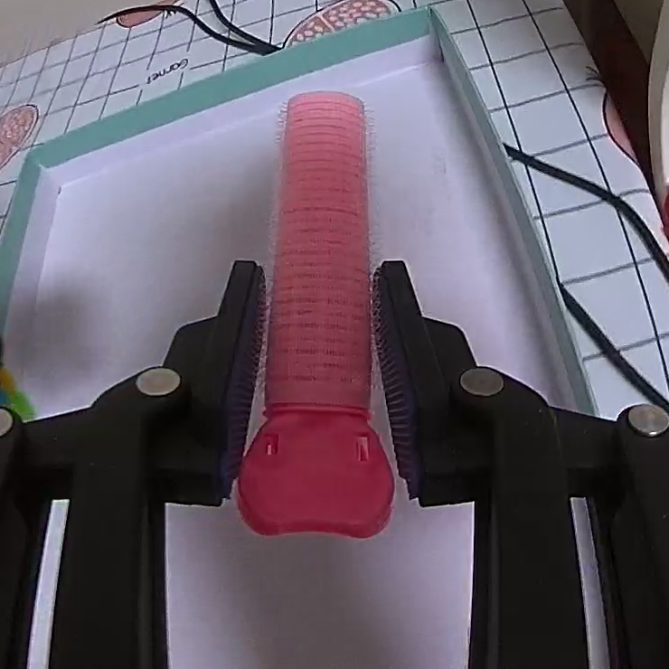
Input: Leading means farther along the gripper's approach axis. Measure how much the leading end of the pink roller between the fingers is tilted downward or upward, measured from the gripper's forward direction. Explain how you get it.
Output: Ends: upper (326, 92); lower (312, 538)
Axis, lower to upper (right, down, forward): [0.01, -0.93, 0.37]
Fingers: [-0.04, -0.58, 0.81]
Result: 33° up.
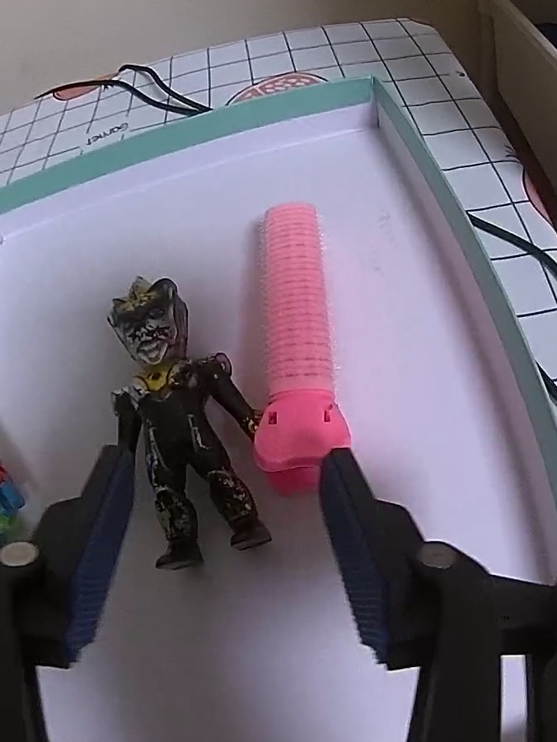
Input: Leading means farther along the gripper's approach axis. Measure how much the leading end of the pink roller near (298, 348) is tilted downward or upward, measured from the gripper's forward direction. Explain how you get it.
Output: Ends: upper (291, 203); lower (300, 492)
Axis, lower to upper (right, down, forward): [0.00, -0.87, 0.50]
Fingers: [-0.11, -0.34, 0.93]
Result: 41° up.
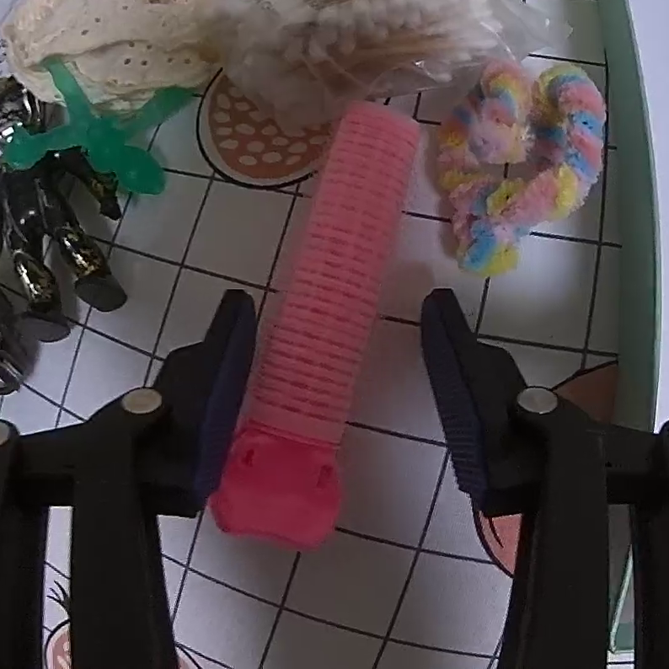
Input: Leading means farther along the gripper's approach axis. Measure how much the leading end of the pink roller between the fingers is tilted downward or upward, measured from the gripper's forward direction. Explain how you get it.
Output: Ends: upper (384, 106); lower (259, 541)
Axis, lower to upper (right, down, forward): [0.27, -0.96, 0.08]
Fingers: [0.00, -0.55, 0.84]
Result: 52° up.
